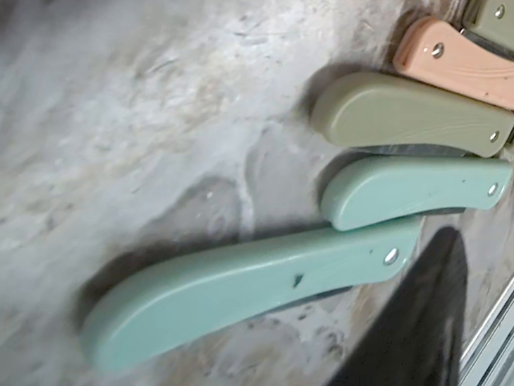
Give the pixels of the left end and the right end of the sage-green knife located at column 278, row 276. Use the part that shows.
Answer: column 81, row 331 and column 422, row 235
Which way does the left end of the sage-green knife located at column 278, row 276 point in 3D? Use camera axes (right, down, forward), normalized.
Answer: [-0.86, 0.01, -0.51]
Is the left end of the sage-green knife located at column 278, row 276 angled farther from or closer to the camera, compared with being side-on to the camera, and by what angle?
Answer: Closer to the camera by 34°.
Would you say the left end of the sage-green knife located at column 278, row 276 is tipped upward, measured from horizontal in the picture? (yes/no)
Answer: No.
